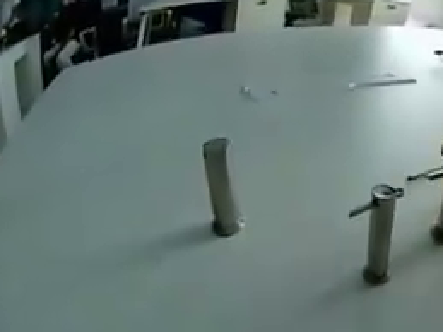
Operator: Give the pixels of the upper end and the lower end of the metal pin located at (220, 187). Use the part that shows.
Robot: (212, 139) and (230, 235)
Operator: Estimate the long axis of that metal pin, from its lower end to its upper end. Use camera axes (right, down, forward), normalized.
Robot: x=-0.16, y=-0.87, z=-0.47
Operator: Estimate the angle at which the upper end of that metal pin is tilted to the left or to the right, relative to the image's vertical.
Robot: Left by 10°
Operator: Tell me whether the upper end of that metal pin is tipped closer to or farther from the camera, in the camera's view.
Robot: Closer
